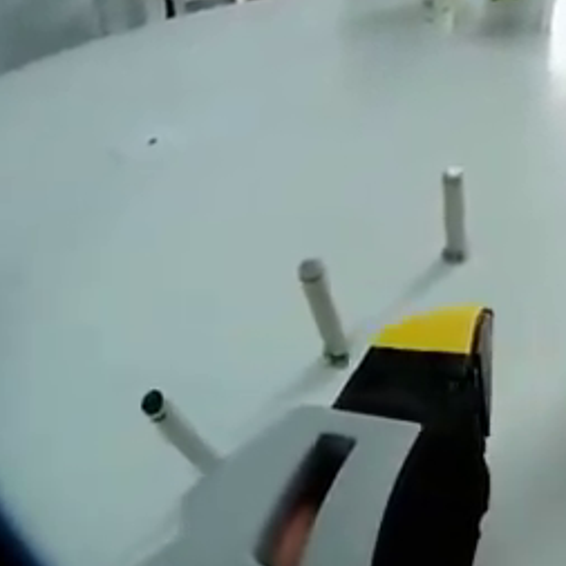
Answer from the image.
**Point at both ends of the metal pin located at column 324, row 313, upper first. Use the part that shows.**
column 308, row 260 and column 343, row 365

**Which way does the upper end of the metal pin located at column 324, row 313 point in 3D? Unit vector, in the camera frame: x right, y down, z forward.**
(-0.22, -0.72, -0.66)

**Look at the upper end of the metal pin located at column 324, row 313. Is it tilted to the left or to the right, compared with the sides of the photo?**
to the left

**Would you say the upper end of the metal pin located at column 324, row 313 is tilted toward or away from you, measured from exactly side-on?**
toward me

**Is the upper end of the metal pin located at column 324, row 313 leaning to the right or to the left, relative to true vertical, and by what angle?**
to the right by 1 degree

